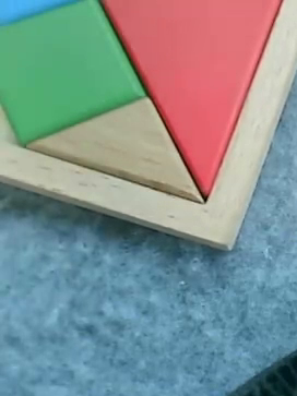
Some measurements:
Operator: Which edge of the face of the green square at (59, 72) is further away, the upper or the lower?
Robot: The upper edge
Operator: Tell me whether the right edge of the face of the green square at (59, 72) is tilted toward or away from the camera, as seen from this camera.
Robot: Toward the camera
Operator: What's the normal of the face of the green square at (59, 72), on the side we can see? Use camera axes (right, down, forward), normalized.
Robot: (-0.27, -0.28, -0.92)
